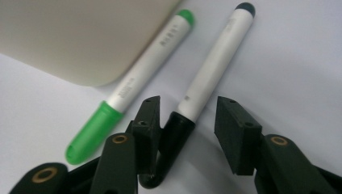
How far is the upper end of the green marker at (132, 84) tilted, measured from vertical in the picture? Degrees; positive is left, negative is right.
-38
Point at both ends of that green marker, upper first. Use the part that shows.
(189, 11) and (70, 163)
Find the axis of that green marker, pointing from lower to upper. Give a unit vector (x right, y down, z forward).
(0.60, -0.80, 0.09)
